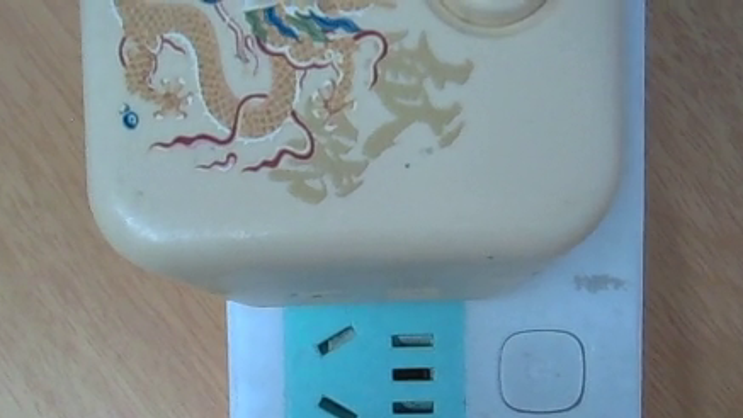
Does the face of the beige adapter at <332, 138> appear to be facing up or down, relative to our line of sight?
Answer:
Up.
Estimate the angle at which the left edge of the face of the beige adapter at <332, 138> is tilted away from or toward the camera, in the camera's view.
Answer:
Away by 5 degrees.
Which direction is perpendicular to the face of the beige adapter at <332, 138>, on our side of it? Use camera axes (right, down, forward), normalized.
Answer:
[-0.03, -0.17, -0.98]
